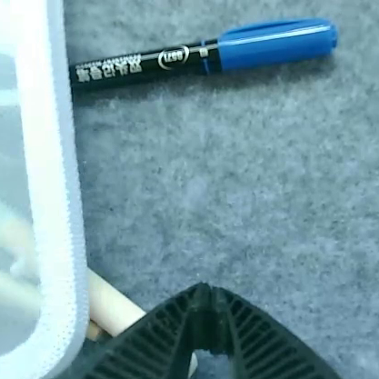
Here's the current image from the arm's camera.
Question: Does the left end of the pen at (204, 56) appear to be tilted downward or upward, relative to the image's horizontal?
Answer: down

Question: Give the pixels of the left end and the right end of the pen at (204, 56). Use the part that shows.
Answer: (70, 80) and (336, 32)

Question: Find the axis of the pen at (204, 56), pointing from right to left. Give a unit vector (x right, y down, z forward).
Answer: (-0.97, 0.15, 0.18)

